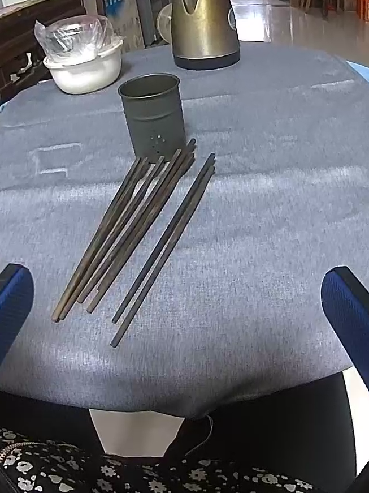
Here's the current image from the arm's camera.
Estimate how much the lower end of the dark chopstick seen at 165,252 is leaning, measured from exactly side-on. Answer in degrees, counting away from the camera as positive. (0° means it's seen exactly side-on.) -38
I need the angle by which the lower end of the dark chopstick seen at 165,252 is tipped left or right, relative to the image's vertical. left by 28 deg
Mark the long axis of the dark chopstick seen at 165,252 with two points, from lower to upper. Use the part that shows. 113,347 and 215,155
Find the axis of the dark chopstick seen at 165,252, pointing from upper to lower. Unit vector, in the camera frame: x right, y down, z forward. [-0.35, 0.73, -0.59]
